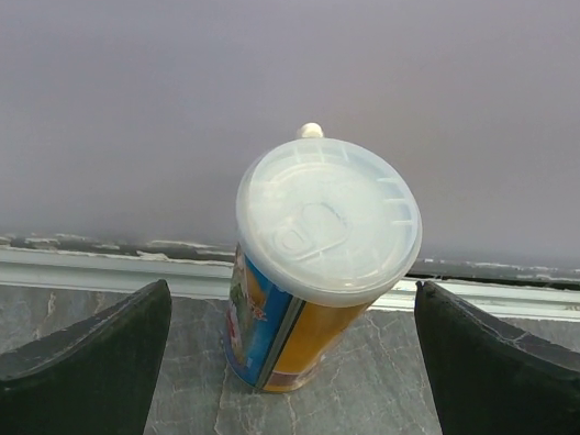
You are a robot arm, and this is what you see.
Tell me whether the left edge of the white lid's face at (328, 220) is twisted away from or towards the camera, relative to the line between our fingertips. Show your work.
Normal (right, down, forward): x=0.15, y=-0.54, z=-0.83
Line between the fingertips: x=1.00, y=0.00, z=-0.01
Result: towards the camera
